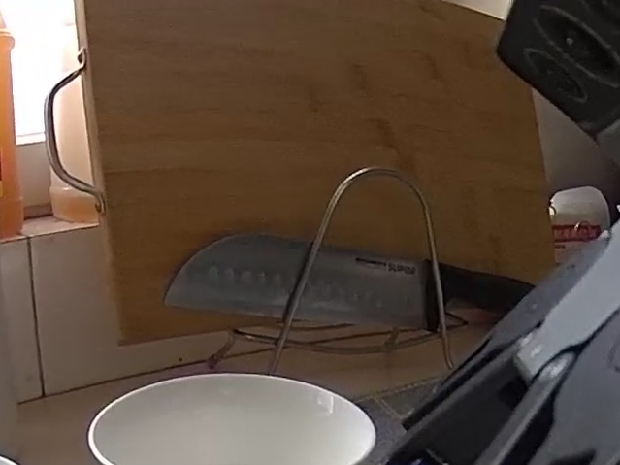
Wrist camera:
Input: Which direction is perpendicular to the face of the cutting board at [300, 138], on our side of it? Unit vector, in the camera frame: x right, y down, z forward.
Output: (0.55, -0.18, -0.82)
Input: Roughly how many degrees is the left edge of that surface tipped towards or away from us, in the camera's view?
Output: Towards by 34 degrees.
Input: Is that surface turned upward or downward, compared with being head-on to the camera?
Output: Up.
